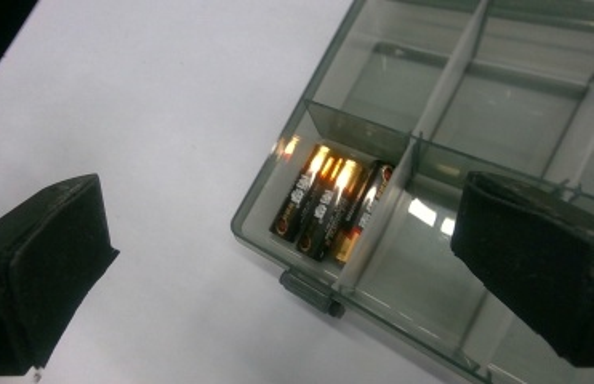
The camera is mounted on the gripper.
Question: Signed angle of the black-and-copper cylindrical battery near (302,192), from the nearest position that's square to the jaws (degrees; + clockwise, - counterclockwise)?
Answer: 30

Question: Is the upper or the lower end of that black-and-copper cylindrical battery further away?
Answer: the upper end

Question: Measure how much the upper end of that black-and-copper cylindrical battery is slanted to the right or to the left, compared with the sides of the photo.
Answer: to the right by 27°

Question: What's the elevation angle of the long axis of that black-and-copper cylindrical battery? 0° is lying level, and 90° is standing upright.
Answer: 2°

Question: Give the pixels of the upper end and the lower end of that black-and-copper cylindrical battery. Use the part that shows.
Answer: (326,147) and (280,237)

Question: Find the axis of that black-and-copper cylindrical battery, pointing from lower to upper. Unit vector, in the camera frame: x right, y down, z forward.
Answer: x=0.45, y=-0.88, z=0.18

